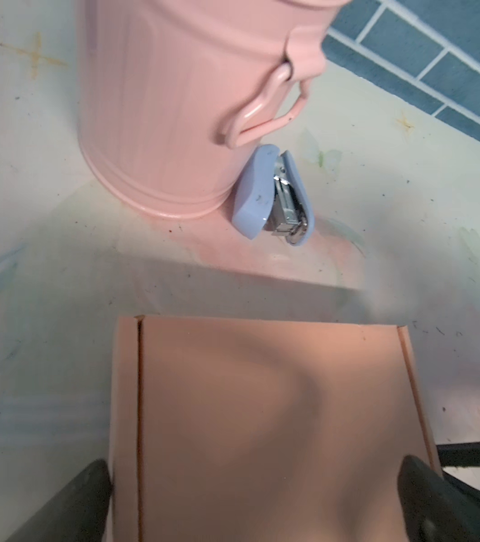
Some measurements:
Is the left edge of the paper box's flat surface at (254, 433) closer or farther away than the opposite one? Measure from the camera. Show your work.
Normal (right, down, forward): x=0.43, y=-0.39, z=-0.81
Result: closer
